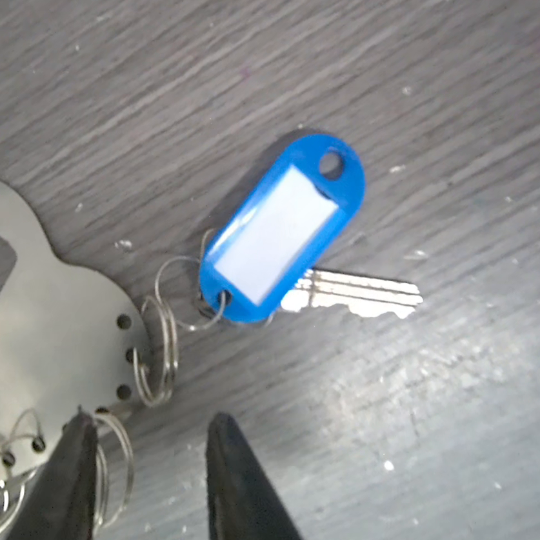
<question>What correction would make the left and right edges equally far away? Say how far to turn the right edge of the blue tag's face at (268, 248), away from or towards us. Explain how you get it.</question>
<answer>Normal (right, down, forward): [0.13, 0.20, -0.97]
Result: Turn it 8 degrees towards us.</answer>
